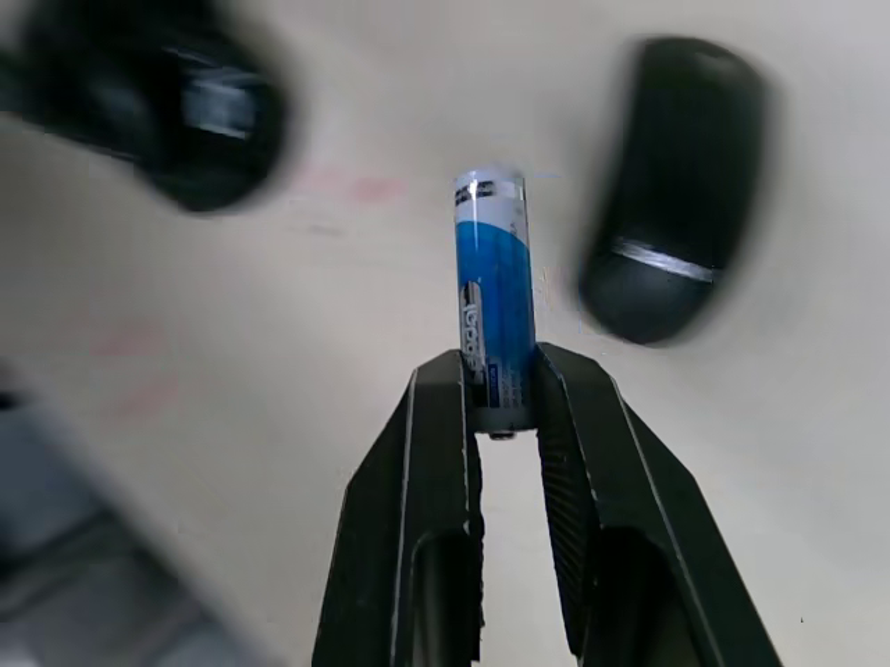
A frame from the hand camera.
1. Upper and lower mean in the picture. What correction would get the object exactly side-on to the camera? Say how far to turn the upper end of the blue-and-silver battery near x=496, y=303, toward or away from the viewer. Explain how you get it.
Ends: upper x=485, y=168; lower x=506, y=435
Axis, lower to upper (right, down, forward): x=-0.05, y=-0.98, z=0.21
Result: Turn it toward the viewer by 16°
